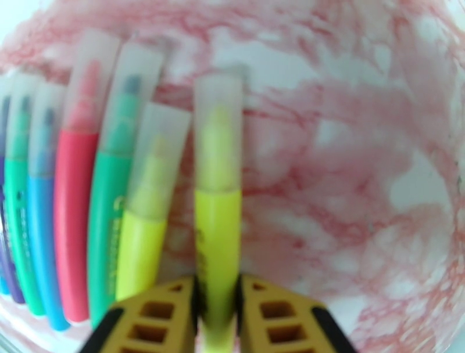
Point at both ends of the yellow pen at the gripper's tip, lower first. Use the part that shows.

(217, 352) and (218, 73)

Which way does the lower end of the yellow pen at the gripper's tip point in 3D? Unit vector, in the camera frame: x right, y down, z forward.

x=-0.01, y=1.00, z=0.09

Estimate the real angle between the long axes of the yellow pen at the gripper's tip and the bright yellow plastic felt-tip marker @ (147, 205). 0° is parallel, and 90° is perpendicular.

13 degrees

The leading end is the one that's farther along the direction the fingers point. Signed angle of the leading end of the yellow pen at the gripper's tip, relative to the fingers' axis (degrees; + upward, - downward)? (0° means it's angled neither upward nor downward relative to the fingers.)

66

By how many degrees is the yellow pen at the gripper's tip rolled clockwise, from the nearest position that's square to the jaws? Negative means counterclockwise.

1

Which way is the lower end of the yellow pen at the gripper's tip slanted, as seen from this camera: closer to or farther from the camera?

farther from the camera

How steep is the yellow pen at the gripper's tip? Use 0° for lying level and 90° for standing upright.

6 degrees

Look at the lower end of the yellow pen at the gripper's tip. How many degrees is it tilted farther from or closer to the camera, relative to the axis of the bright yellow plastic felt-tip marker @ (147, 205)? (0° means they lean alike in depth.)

farther from the camera by 1 degree

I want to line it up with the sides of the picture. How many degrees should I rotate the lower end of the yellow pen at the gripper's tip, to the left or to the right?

0 degrees

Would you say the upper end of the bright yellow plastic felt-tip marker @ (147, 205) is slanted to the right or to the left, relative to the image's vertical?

to the right

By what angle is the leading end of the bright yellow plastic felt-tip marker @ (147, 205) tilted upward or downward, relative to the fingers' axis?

upward by 65 degrees

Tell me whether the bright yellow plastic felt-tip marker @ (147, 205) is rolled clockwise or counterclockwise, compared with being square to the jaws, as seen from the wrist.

clockwise

